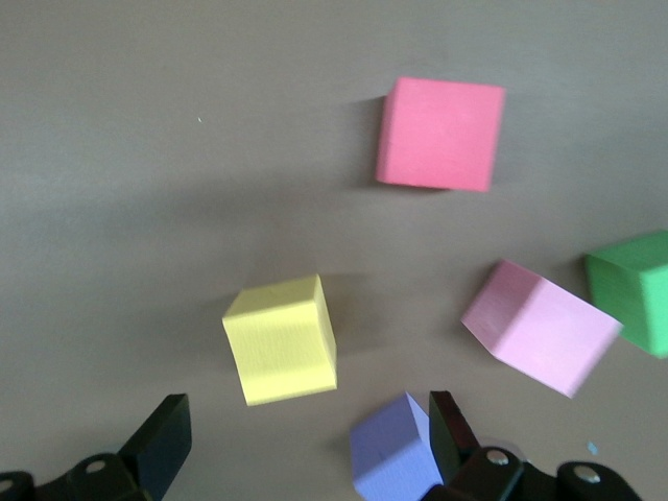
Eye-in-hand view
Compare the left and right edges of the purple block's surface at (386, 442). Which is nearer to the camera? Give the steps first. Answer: Normal (right, down, forward): [-0.61, -0.76, -0.20]
Result: Right
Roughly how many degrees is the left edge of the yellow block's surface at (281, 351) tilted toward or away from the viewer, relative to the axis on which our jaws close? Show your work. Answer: Normal (right, down, forward): [0.04, 0.20, -0.98]
Line between the fingertips: [1.00, -0.01, 0.00]
Result: Toward by 2 deg
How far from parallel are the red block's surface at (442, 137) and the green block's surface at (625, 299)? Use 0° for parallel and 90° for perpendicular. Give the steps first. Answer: Normal (right, down, forward): [-0.01, 0.23, -0.97]
Other normal: [-0.96, 0.29, 0.01]
Result: 86 deg
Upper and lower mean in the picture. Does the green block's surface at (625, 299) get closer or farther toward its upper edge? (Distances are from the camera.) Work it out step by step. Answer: Normal (right, down, forward): [-0.96, 0.29, 0.01]
Result: Closer
